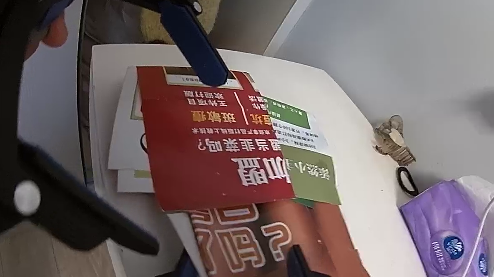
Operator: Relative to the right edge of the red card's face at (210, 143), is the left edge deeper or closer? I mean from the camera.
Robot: closer
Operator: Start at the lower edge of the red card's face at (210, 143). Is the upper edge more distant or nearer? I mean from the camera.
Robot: more distant
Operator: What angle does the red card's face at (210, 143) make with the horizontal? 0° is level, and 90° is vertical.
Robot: 6°
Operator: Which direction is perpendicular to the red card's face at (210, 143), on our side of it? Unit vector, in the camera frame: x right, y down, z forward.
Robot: [0.45, -0.58, -0.68]
